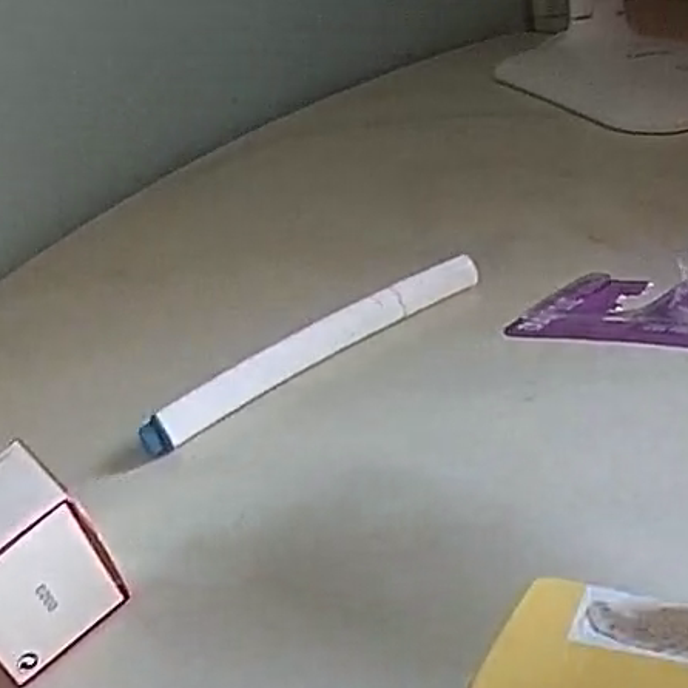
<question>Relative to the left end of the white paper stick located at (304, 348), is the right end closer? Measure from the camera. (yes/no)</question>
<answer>no</answer>
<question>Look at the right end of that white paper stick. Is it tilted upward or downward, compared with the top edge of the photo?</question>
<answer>up</answer>
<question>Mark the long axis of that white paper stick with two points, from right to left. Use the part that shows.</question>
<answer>(475, 266) and (141, 446)</answer>
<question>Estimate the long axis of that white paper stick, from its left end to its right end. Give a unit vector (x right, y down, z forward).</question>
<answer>[0.83, -0.45, 0.33]</answer>
